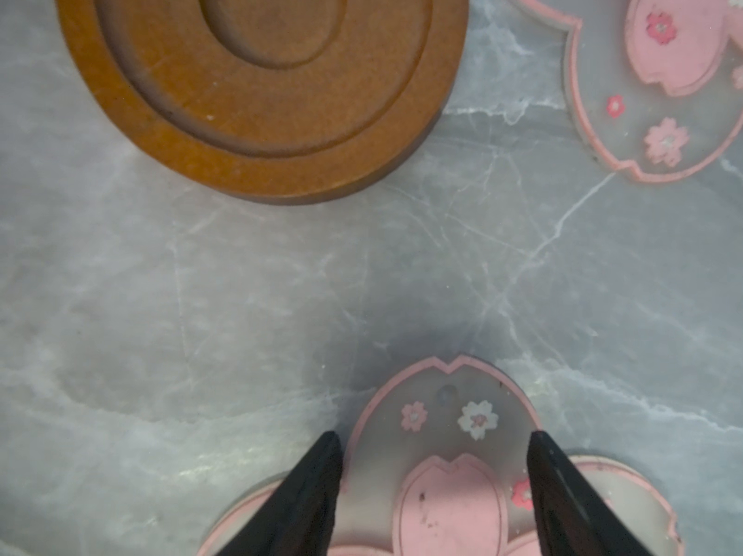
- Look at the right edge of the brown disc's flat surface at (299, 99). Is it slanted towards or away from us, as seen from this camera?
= towards us
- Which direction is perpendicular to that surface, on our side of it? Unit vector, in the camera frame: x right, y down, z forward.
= (-0.13, 0.00, -0.99)
